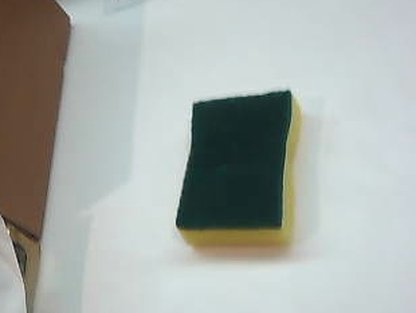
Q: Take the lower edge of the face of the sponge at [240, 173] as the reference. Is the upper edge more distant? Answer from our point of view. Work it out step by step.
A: Normal (right, down, forward): (-0.32, -0.49, -0.81)
Result: Yes.
